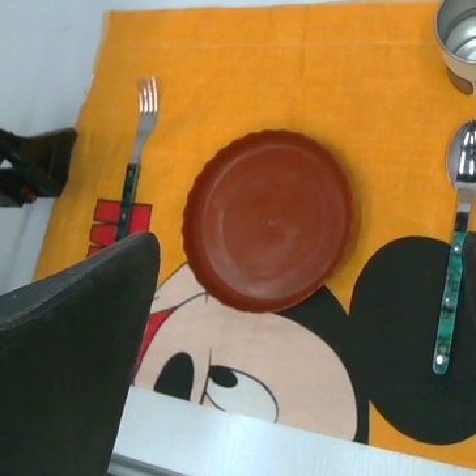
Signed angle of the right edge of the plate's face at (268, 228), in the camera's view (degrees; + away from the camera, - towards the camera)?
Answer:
-24
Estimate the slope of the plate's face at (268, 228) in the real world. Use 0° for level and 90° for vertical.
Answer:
1°.
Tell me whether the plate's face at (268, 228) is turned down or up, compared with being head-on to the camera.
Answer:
Up.
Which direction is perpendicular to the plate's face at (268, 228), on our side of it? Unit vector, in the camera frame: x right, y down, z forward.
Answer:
(-0.45, -0.17, -0.88)
